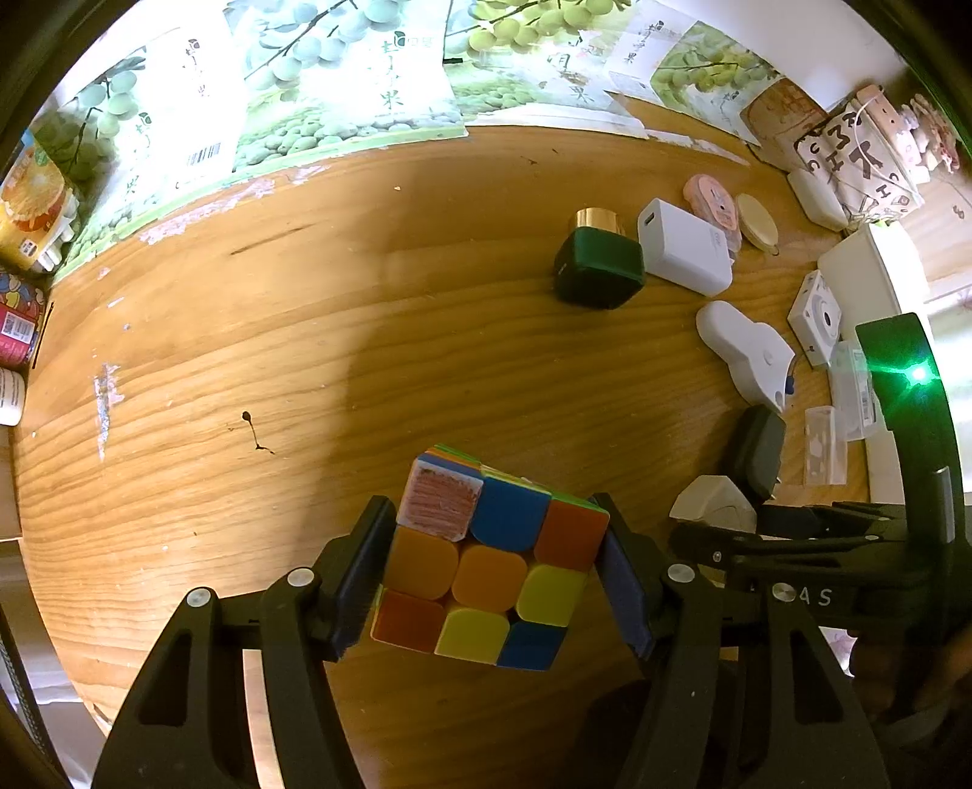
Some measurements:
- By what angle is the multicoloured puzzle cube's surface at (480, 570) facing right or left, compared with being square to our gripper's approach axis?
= right by 6 degrees
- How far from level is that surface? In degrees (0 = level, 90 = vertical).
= 6 degrees
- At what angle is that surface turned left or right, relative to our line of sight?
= right by 7 degrees
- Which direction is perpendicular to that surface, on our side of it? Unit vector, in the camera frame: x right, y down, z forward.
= (0.12, -0.08, -0.99)
